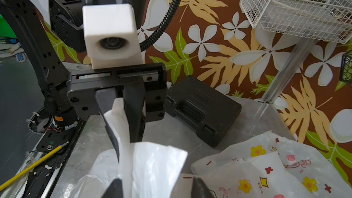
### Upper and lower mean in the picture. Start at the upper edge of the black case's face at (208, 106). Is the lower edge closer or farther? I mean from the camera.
closer

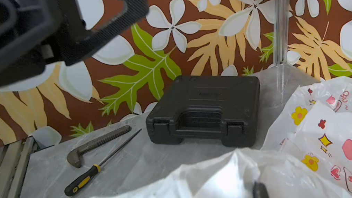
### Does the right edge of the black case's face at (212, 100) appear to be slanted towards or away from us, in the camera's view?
towards

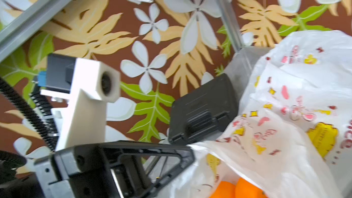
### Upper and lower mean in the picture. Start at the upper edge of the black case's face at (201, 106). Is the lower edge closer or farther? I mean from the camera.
closer

